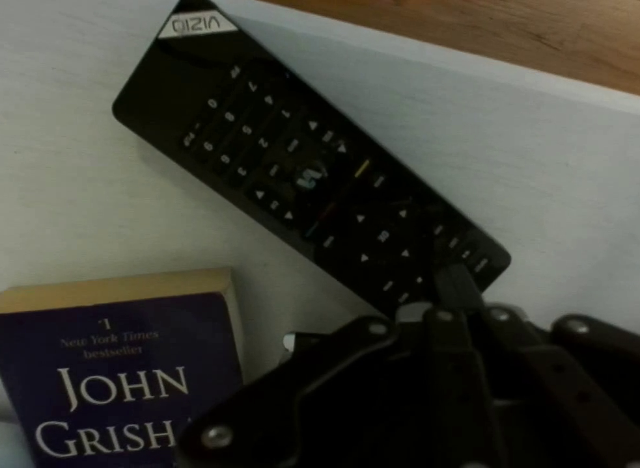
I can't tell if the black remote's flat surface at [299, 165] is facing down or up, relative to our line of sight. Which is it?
Down
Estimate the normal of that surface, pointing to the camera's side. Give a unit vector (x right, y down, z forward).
x=-0.04, y=0.32, z=-0.95
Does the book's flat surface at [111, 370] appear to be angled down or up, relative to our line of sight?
Down
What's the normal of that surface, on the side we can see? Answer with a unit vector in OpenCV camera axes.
x=-0.04, y=0.31, z=-0.95
